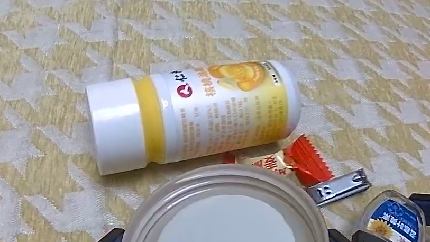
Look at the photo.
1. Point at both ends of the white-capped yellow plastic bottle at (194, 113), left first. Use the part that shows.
(90, 133) and (299, 95)
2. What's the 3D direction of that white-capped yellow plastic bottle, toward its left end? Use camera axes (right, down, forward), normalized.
(-0.93, 0.17, -0.33)
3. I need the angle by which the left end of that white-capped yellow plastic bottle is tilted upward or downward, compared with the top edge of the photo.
downward by 10 deg
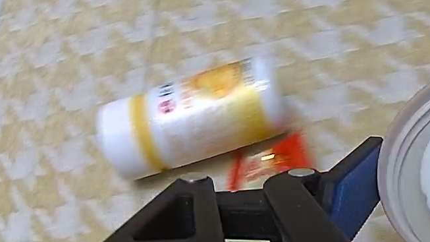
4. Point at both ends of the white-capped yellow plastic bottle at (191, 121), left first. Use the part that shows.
(101, 151) and (282, 91)
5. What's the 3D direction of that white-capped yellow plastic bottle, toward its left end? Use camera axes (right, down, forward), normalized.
(-0.94, 0.31, 0.16)
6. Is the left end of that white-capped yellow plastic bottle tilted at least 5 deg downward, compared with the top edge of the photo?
yep
